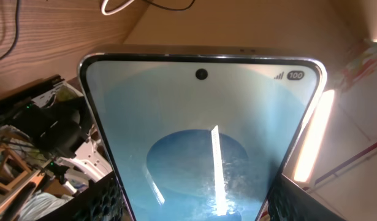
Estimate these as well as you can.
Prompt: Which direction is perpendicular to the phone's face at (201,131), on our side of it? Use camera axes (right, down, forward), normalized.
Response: (-0.04, 0.53, -0.84)

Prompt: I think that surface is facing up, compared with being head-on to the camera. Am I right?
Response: No.

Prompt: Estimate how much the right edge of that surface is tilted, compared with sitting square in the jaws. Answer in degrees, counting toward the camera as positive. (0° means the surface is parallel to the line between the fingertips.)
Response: 0

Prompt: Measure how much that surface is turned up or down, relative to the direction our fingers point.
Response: 6° down.

